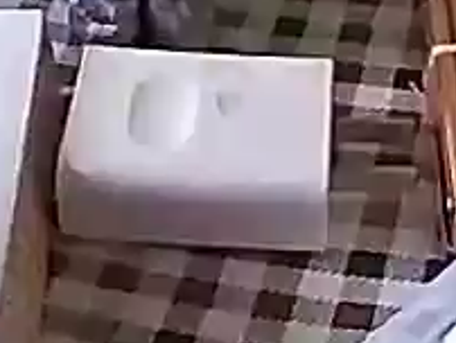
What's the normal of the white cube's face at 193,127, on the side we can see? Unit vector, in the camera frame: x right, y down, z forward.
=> [0.01, -0.63, -0.78]
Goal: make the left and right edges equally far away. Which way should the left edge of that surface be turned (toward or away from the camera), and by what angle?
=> 0°.
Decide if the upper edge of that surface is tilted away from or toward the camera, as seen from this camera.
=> Away from the camera.
